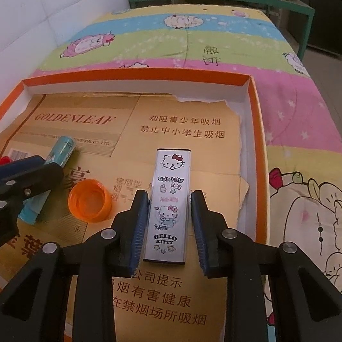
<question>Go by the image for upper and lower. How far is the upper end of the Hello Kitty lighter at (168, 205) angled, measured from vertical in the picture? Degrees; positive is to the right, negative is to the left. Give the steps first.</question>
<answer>Ends: upper (173, 147); lower (162, 263)
Result: 5</answer>
